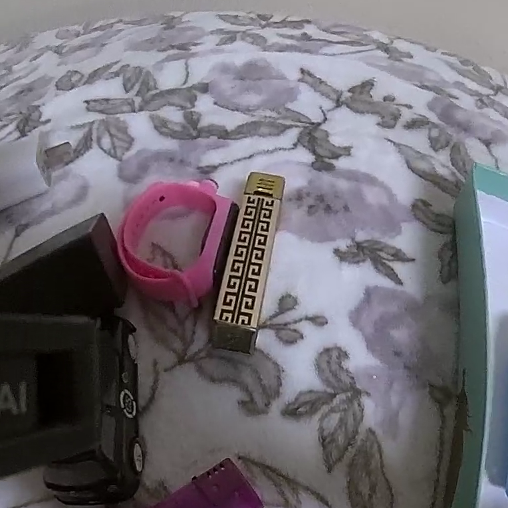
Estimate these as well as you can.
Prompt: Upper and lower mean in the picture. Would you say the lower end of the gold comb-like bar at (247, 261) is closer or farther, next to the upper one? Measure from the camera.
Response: closer

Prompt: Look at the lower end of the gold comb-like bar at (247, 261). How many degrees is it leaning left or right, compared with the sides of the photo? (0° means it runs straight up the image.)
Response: left by 12 deg

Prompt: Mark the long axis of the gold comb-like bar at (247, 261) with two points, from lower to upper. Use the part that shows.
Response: (228, 349) and (266, 173)

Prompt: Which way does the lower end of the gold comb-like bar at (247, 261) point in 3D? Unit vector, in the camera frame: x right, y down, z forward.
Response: (-0.16, 0.77, -0.62)

